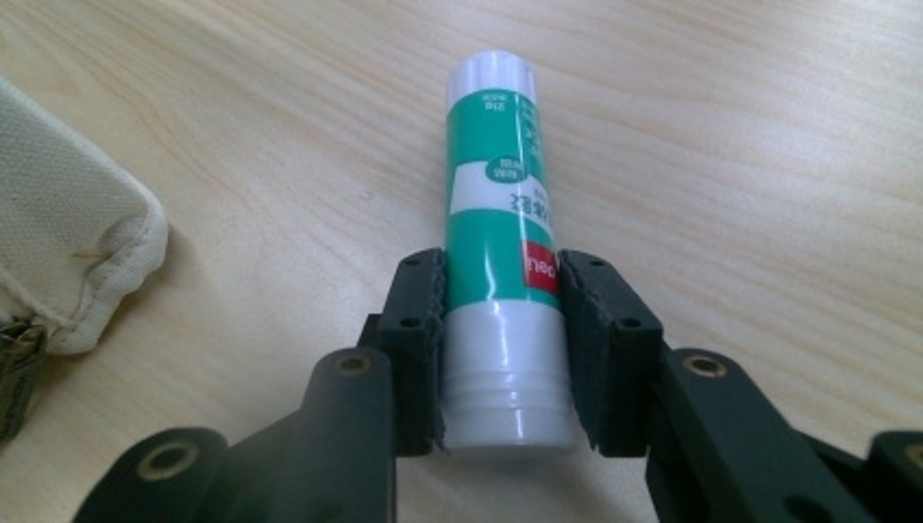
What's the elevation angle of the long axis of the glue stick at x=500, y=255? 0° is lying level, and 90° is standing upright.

2 deg

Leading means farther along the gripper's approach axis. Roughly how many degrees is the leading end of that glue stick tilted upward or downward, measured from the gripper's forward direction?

up by 47 deg

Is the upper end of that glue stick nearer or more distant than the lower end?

more distant

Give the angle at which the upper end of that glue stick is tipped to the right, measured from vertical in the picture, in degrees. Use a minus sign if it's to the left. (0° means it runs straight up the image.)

-4

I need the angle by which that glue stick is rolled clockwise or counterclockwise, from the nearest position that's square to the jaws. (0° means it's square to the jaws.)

CCW by 2 deg

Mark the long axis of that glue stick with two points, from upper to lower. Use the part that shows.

x=486, y=51 and x=513, y=458

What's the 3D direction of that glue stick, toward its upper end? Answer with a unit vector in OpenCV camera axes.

(-0.02, -0.90, 0.44)

